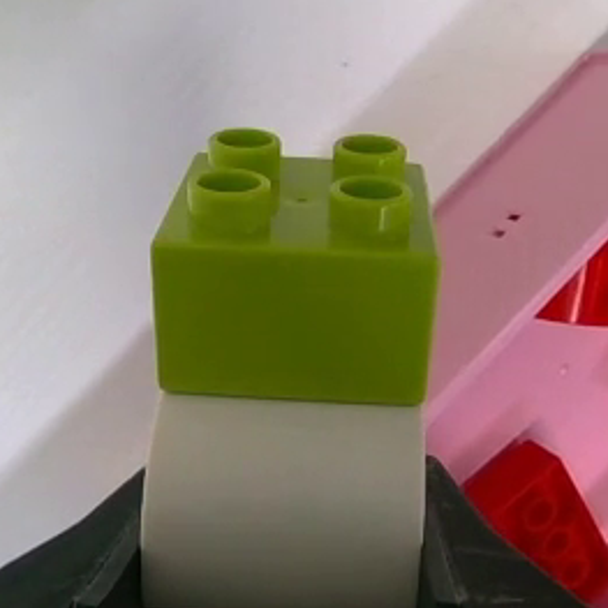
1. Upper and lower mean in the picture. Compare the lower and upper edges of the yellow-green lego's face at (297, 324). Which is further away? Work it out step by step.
Normal (right, down, forward): x=-0.02, y=0.45, z=-0.89
Result: the lower edge
